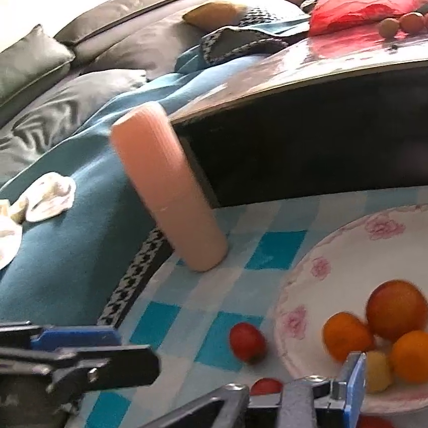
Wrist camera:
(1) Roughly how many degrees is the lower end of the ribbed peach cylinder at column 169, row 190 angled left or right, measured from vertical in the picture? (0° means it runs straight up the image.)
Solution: Right by 29°.
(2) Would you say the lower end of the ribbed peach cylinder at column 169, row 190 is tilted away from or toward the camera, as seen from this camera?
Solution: Away.
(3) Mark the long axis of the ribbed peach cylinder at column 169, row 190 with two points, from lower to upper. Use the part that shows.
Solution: column 215, row 266 and column 128, row 111
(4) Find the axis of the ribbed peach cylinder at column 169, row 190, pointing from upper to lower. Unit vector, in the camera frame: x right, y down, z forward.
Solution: (0.46, 0.77, 0.44)
